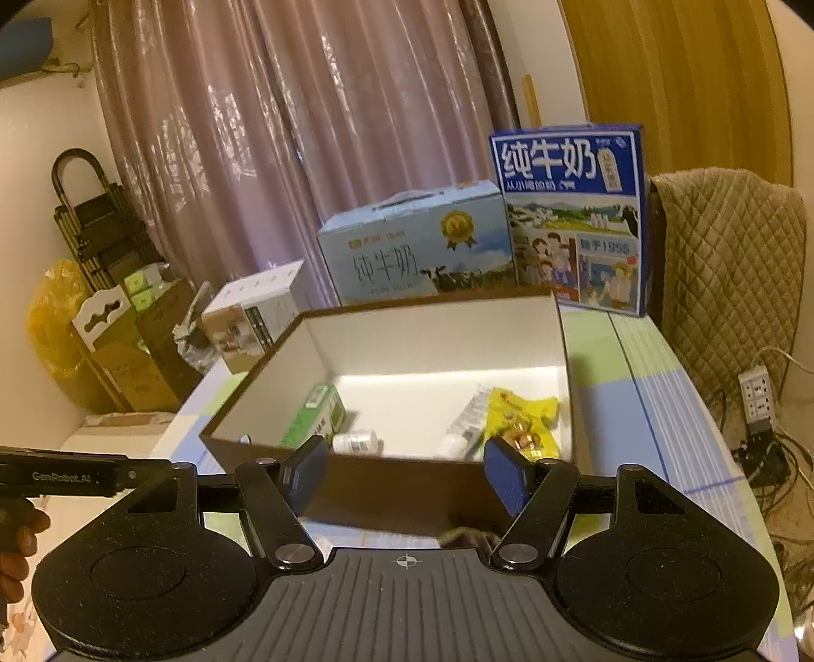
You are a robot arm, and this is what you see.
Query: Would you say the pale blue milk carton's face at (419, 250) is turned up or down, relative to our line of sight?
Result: down
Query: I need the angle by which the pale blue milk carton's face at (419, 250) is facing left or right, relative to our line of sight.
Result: 1° left
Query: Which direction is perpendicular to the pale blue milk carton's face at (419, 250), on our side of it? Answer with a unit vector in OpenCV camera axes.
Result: [-0.04, 0.52, -0.85]
